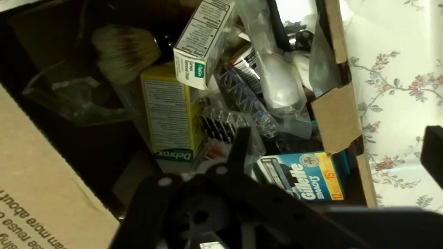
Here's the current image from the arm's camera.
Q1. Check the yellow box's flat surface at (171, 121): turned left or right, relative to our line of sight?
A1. left

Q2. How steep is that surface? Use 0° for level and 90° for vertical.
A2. 4 deg

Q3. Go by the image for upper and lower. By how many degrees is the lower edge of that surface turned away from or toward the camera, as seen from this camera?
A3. 40 deg away from the camera

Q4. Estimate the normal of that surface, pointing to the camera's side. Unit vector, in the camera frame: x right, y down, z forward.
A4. (-0.27, 0.61, -0.75)

